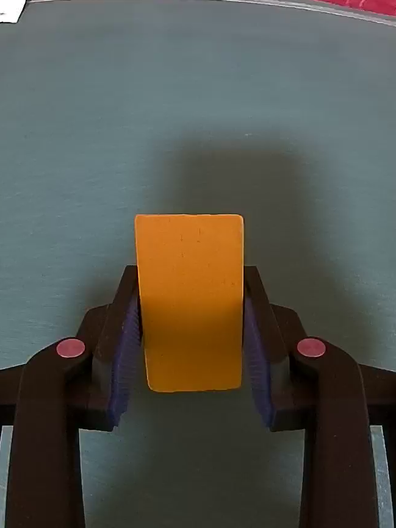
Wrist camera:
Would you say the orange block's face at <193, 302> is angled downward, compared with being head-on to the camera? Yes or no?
yes
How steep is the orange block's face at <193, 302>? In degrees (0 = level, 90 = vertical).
51°
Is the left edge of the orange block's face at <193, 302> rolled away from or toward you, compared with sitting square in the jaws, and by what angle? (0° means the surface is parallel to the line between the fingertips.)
0°
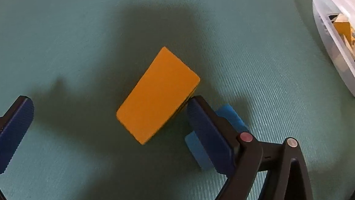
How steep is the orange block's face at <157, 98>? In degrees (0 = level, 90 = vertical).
43°
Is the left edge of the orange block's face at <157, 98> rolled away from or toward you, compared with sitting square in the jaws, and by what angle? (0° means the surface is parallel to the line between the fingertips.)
away by 47°
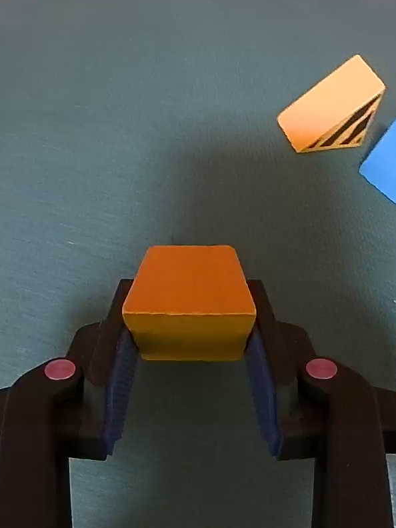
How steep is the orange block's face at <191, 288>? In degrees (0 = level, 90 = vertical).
34°
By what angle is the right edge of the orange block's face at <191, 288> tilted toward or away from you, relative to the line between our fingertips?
toward by 1°
